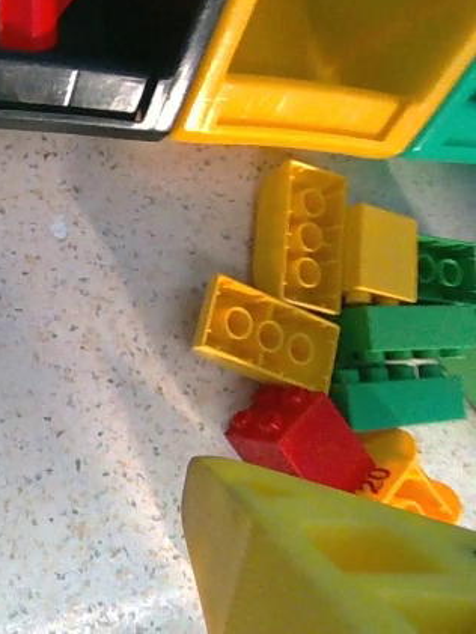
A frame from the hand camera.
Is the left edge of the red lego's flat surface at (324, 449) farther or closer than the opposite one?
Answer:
Closer.
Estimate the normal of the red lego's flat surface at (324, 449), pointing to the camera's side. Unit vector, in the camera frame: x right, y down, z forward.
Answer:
x=0.62, y=-0.09, z=-0.78
